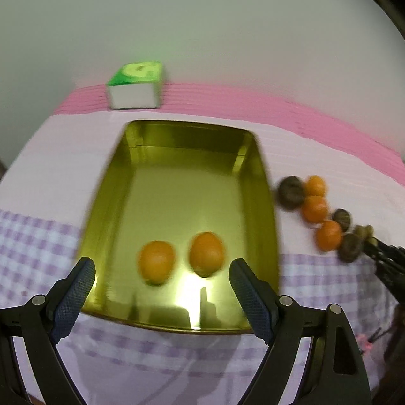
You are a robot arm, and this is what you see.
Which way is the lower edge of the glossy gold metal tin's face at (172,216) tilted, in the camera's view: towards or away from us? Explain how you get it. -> Normal (right, down, forward): [0.14, -0.53, -0.84]
Result: towards
